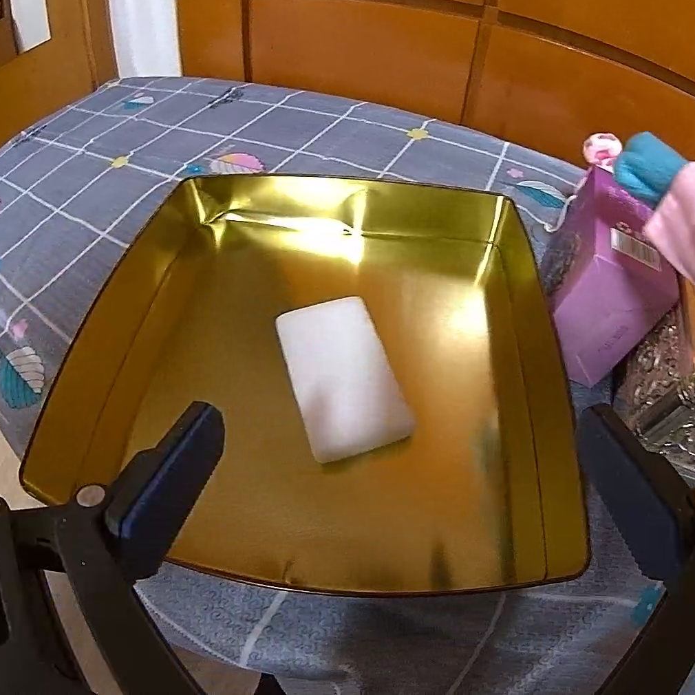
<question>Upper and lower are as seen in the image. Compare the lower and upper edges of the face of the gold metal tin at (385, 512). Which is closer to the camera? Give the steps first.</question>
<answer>Normal (right, down, forward): (-0.01, -0.58, -0.81)
Result: Lower.</answer>
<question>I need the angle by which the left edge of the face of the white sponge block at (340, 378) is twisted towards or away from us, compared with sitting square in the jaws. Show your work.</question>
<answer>Normal (right, down, forward): (-0.01, -0.52, -0.85)
Line between the fingertips: (0.99, 0.01, -0.11)
Result: Towards by 4 degrees.</answer>
